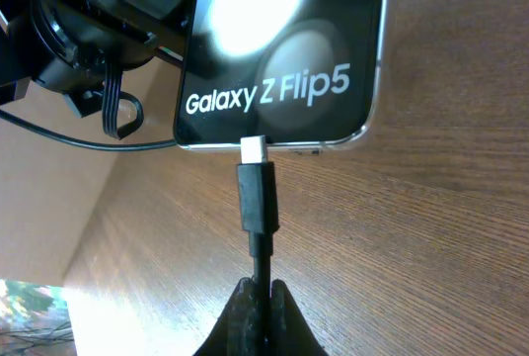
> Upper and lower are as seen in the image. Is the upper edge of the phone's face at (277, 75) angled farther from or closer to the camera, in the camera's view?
farther from the camera
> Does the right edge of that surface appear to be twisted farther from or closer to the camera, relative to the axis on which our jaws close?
closer to the camera
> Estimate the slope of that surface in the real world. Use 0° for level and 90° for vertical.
16°
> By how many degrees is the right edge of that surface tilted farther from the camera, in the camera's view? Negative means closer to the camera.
-39
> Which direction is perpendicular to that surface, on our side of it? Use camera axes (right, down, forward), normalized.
(-0.62, -0.13, -0.78)
